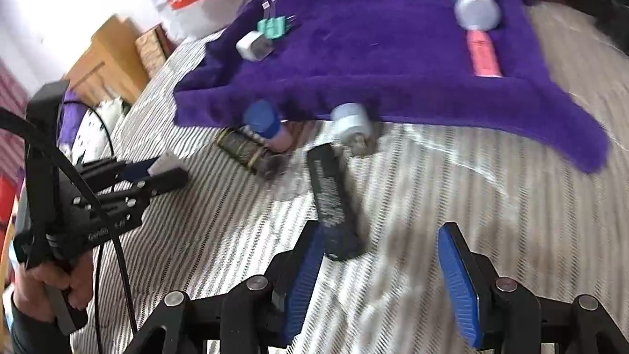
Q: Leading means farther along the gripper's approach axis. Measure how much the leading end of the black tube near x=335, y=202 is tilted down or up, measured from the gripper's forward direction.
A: Up by 36 degrees
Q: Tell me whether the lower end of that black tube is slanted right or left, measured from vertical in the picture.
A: Right
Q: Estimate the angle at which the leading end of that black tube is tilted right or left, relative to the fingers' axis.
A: Left by 20 degrees
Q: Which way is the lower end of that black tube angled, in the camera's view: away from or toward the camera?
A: Toward
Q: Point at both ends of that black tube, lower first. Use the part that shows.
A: x=349, y=259 and x=321, y=144
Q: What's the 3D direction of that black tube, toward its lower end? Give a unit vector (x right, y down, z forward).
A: [0.15, 0.79, -0.59]
